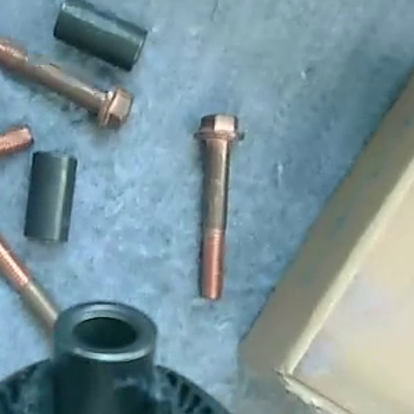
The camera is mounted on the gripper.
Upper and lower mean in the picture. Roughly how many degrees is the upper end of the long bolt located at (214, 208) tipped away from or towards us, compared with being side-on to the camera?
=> 1° towards
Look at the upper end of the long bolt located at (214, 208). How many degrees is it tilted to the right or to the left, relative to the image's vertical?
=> 3° right
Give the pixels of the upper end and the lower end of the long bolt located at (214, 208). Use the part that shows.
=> (219, 115) and (210, 299)
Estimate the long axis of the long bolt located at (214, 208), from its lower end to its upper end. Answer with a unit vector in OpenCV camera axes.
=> x=0.04, y=-1.00, z=-0.02
